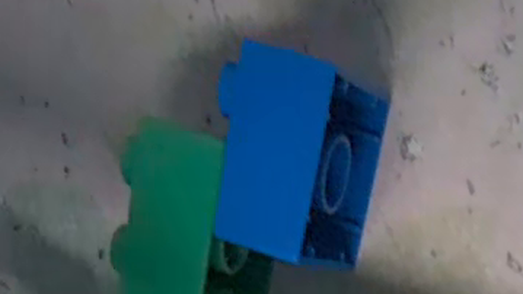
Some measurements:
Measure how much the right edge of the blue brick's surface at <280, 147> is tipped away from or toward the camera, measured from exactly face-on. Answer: Toward the camera by 22°.
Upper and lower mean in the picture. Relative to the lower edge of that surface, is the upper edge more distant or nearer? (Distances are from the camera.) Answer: More distant.
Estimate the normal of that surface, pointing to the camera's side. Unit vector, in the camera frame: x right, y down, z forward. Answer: (-0.39, -0.17, -0.90)
